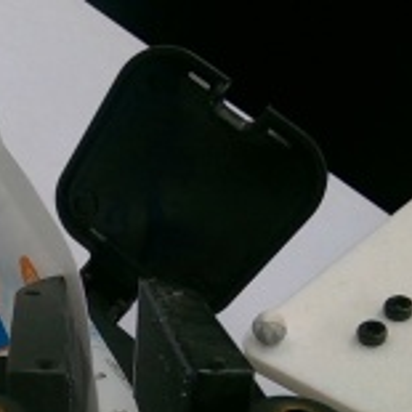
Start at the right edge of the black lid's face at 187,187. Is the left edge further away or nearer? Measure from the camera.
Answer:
further away
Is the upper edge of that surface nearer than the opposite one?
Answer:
yes
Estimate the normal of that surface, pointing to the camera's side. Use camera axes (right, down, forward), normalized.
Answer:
(-0.26, 0.24, -0.93)
